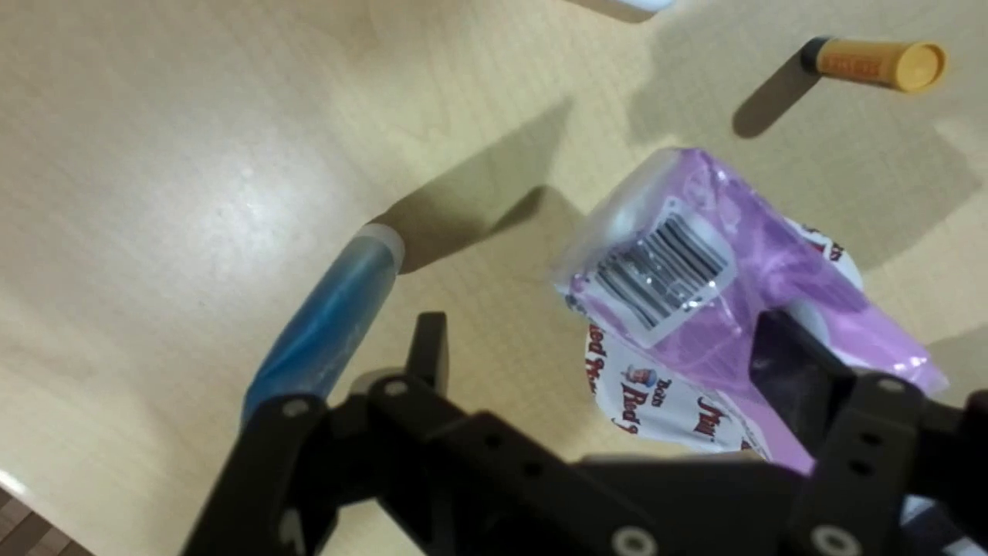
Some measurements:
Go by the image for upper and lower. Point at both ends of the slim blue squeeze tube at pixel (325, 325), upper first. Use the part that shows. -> (395, 231) and (249, 430)
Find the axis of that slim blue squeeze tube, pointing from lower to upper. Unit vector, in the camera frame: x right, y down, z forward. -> [0.07, -0.39, 0.92]
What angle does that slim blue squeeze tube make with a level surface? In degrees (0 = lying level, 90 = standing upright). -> 88 degrees.
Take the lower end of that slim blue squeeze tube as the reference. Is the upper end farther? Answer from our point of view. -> Yes.
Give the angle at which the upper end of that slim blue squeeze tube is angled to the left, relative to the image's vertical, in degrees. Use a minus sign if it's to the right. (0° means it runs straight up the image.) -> -36
